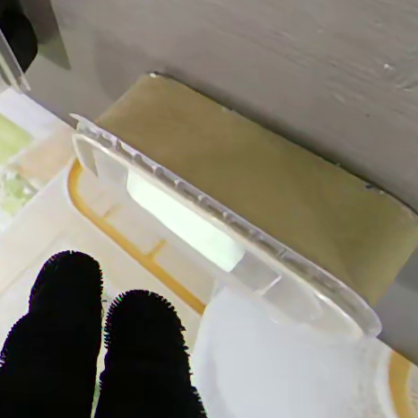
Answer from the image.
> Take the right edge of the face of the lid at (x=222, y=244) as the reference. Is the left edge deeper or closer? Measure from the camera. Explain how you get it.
Normal (right, down, forward): [-0.62, 0.72, -0.31]
Result: Deeper.
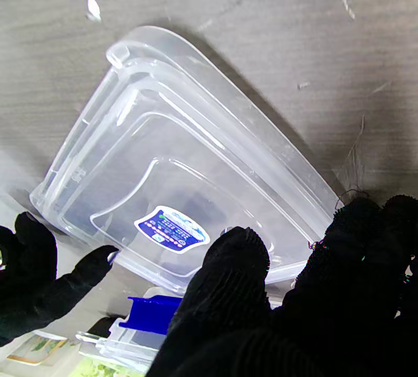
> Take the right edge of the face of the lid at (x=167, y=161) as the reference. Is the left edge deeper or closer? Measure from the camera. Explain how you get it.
Normal (right, down, forward): [-0.46, 0.68, -0.56]
Result: Deeper.
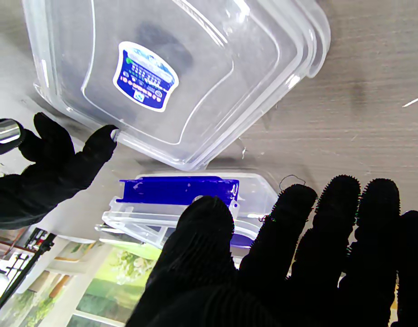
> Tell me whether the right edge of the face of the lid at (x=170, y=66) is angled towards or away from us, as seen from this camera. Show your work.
Normal (right, down, forward): [-0.33, 0.82, -0.47]
Result: Towards.
